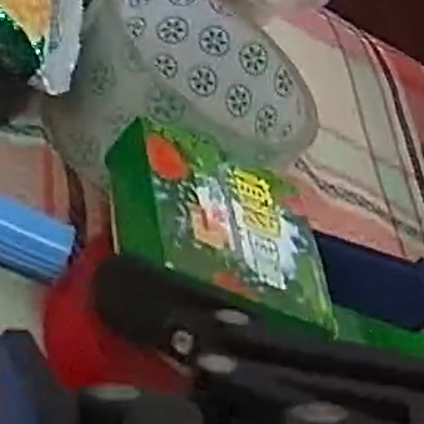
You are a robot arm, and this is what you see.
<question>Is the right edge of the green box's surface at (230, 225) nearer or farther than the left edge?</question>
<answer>Farther.</answer>
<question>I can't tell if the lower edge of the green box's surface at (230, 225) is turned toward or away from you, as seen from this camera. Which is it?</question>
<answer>Toward.</answer>
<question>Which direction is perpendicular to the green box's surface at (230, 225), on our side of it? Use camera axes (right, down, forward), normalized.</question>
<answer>(0.54, -0.63, -0.56)</answer>
